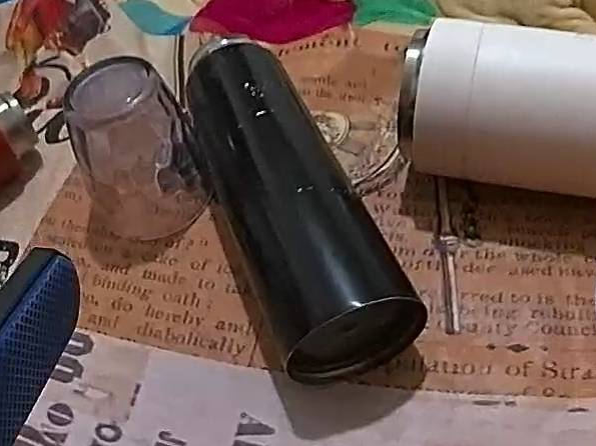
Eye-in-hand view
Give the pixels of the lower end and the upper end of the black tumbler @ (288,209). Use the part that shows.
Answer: (366,370) and (214,44)
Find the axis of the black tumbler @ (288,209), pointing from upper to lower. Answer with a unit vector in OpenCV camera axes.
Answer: (0.34, 0.72, -0.60)
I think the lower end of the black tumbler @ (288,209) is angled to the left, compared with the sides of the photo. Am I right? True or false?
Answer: False
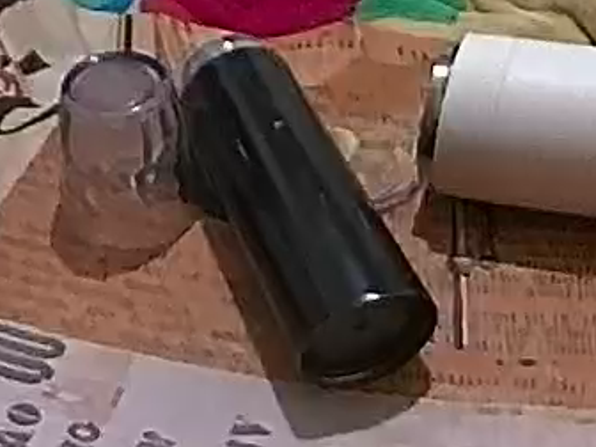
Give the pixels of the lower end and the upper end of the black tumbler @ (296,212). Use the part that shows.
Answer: (391,371) and (203,49)
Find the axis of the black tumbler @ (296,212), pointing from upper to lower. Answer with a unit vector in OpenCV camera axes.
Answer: (0.37, 0.67, -0.65)
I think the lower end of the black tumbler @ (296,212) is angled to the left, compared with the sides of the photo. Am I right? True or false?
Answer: False
